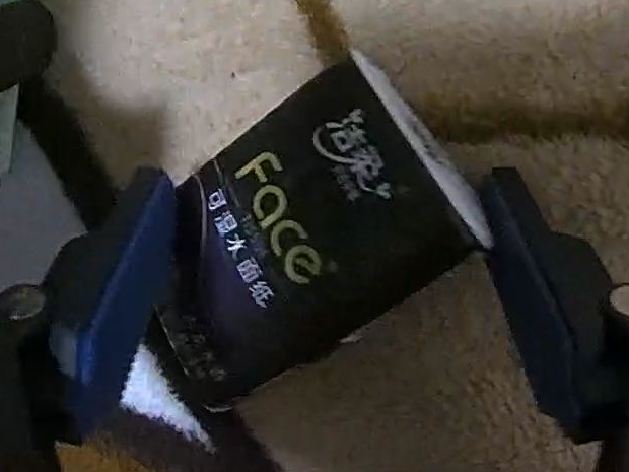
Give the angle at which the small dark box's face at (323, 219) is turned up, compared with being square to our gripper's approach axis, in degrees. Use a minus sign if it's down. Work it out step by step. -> Normal (right, down, forward): [-0.40, 0.04, -0.91]
Fingers: [0.02, -0.57, 0.82]
Result: 32
